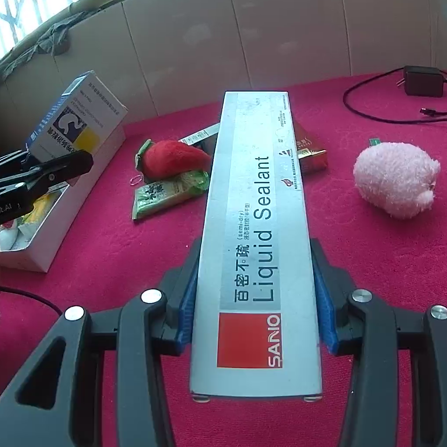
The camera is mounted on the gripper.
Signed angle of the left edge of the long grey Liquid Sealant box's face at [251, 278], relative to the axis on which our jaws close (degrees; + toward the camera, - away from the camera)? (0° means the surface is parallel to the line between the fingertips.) -1
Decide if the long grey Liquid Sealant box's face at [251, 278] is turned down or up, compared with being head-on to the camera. Up
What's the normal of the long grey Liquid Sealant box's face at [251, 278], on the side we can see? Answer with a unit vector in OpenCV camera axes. [-0.11, -0.55, -0.83]
